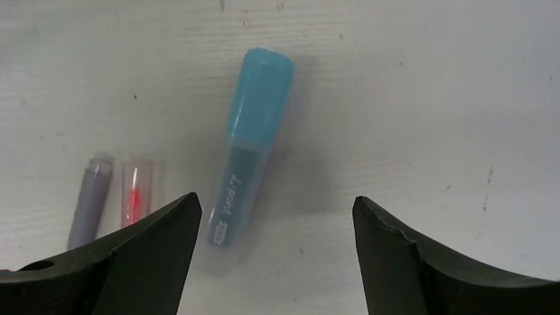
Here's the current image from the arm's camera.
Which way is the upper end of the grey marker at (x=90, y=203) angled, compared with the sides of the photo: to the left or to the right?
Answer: Right.
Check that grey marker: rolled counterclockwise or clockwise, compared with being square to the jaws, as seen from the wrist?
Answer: CW.
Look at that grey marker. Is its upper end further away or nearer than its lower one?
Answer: Nearer.
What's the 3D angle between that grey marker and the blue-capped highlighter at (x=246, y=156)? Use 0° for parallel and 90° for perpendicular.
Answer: 11 deg.
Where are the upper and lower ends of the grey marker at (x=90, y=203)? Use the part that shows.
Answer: (x=102, y=157) and (x=78, y=251)
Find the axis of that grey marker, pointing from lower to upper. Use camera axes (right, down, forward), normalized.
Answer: x=0.35, y=-0.92, z=-0.19
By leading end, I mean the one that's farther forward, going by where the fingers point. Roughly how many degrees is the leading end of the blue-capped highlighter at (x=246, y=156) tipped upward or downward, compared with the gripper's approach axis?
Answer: Up by 62 deg.
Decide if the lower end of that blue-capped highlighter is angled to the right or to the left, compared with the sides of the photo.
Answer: Left.
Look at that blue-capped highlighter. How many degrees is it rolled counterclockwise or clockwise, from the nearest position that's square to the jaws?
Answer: CW by 18 deg.
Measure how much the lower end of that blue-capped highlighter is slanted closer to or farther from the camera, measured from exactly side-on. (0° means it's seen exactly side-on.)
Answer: Farther by 25 deg.
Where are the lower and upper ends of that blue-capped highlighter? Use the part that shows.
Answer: (x=219, y=262) and (x=273, y=52)
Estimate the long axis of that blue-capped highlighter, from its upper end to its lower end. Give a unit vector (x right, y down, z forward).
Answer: x=-0.27, y=0.89, z=0.37
